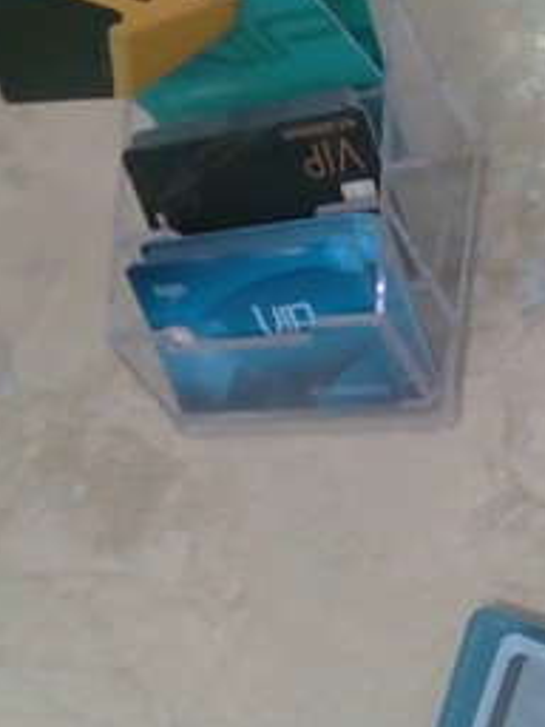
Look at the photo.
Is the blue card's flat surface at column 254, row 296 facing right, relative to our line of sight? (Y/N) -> N
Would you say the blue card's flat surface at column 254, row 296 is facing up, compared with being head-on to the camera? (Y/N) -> N
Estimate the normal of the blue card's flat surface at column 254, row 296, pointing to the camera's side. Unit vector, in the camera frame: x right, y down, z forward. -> x=-0.51, y=0.44, z=-0.74
